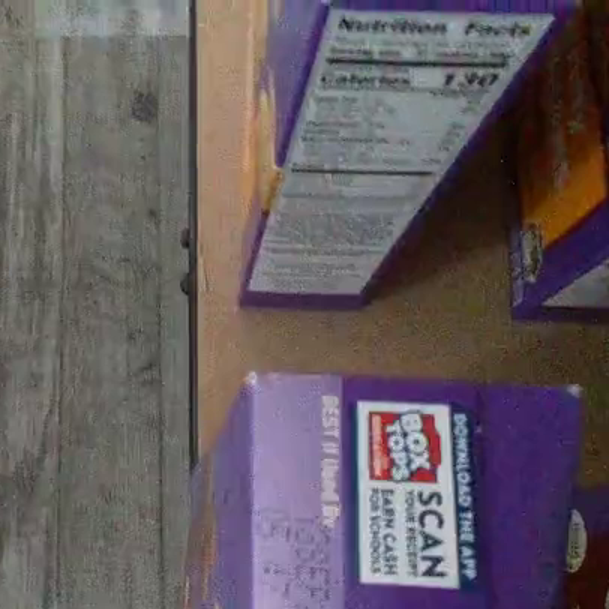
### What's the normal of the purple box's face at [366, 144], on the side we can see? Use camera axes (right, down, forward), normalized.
(0.00, 0.96, -0.28)

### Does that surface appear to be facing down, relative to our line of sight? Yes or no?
yes

